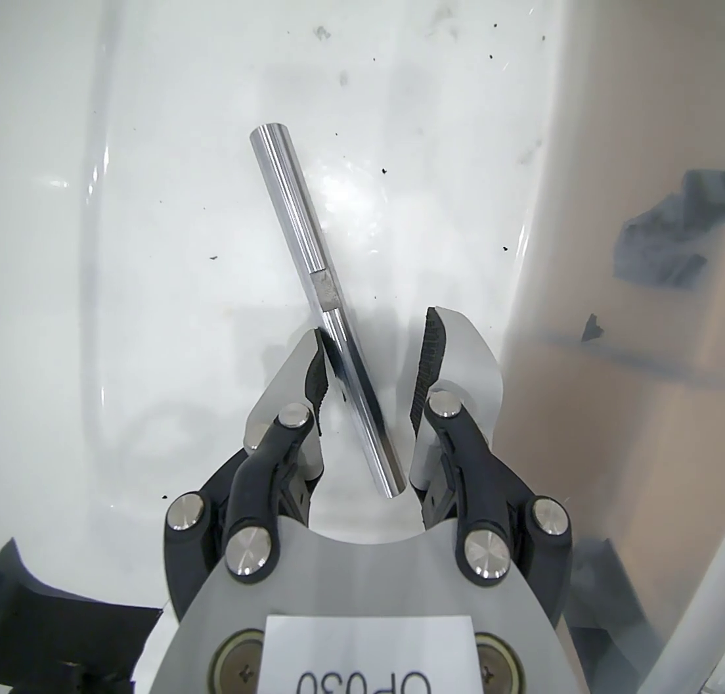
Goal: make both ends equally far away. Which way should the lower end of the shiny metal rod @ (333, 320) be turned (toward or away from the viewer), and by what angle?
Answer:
Turn it toward the viewer by 10 degrees.
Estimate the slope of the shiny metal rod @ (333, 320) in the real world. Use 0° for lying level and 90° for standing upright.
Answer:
2 degrees.
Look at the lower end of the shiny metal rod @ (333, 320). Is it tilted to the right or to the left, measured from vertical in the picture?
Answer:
Right.
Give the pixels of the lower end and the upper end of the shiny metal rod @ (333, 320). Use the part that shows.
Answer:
(394, 496) and (264, 124)
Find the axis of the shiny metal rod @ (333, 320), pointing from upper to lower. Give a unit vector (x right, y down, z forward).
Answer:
x=0.31, y=0.92, z=0.23
